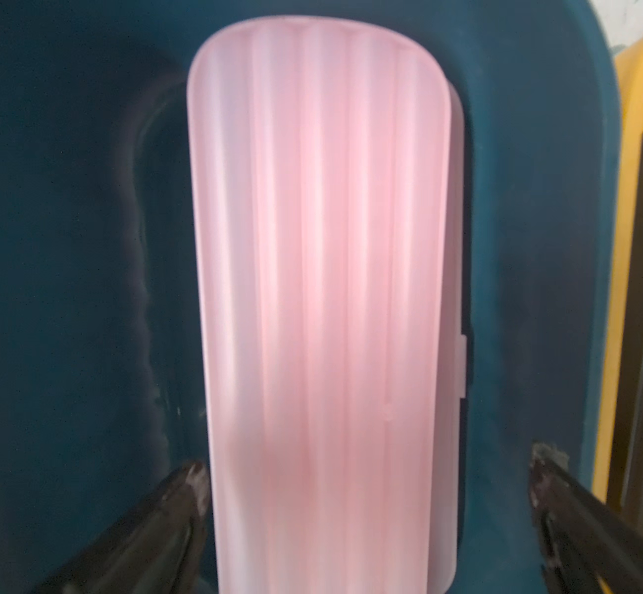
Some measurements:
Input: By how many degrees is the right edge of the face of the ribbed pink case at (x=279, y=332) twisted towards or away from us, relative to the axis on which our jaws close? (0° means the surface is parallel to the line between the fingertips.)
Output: 10° away
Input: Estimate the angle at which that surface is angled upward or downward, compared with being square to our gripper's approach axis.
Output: 17° up
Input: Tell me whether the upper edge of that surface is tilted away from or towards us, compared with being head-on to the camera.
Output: towards
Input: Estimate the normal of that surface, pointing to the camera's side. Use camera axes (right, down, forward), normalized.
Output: [0.03, 0.18, -0.98]
